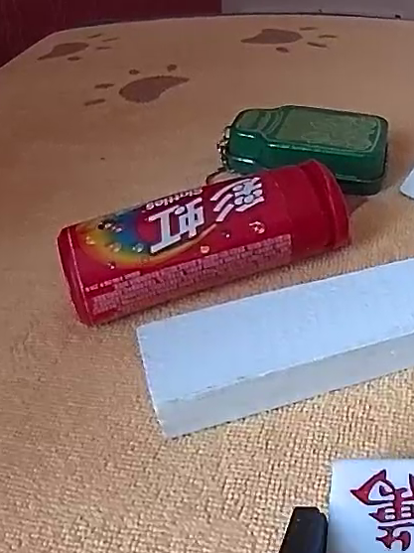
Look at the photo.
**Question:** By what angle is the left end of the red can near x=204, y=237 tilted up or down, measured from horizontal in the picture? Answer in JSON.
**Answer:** {"direction": "down", "degrees": 18}

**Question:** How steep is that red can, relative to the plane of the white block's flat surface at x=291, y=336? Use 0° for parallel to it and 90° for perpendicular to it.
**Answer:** 0°

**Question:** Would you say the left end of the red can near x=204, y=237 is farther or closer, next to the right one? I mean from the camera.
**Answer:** Closer

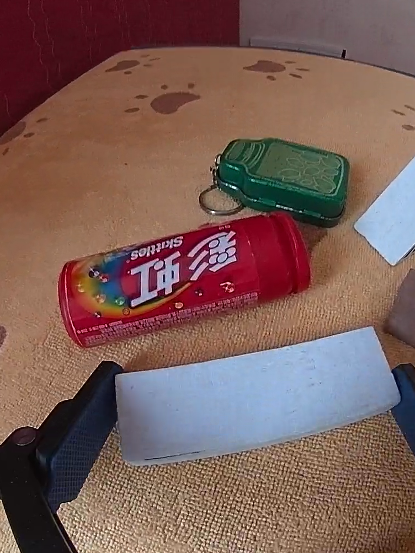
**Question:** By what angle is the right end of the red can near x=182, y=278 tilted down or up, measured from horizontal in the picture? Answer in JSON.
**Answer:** {"direction": "up", "degrees": 15}

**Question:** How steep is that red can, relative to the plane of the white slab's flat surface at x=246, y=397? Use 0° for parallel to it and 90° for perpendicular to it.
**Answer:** 1°

